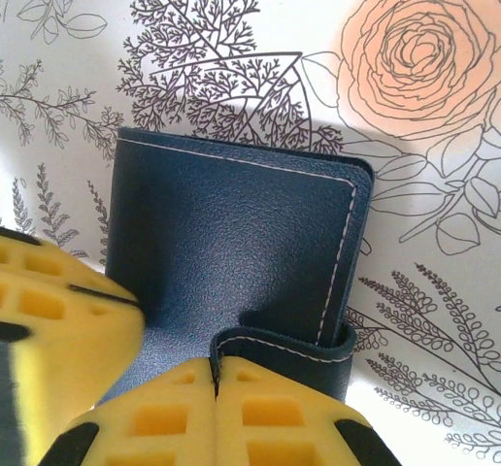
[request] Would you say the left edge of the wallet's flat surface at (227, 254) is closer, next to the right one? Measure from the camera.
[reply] no
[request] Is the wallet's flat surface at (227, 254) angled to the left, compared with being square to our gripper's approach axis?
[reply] yes
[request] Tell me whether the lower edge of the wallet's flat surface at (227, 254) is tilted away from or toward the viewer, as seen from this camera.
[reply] away
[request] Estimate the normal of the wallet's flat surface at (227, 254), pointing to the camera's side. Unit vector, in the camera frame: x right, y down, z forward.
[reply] [-0.41, 0.14, -0.90]
